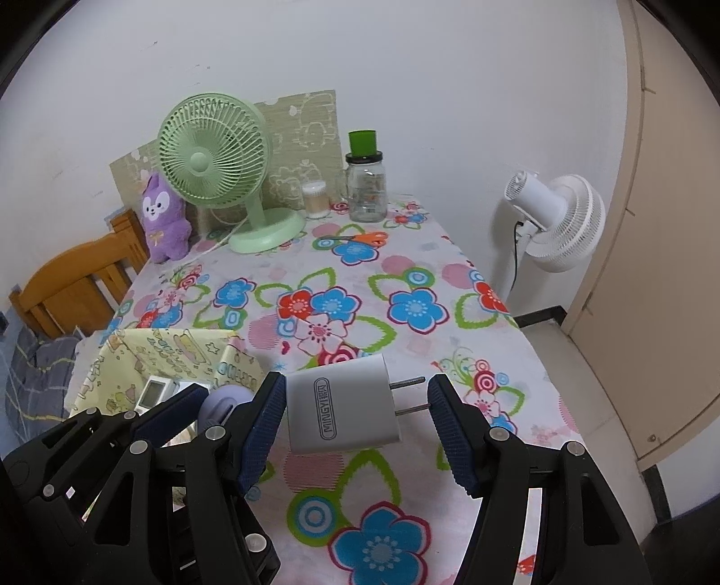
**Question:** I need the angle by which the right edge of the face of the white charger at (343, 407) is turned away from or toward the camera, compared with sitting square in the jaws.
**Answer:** 9° toward.

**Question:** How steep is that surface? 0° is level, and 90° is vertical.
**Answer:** 13°.

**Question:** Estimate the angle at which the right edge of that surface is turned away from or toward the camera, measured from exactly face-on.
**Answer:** 12° toward.

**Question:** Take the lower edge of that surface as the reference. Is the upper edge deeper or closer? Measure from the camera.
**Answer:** Deeper.

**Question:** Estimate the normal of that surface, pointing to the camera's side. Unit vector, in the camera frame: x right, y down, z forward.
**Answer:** (-0.15, -0.59, -0.79)

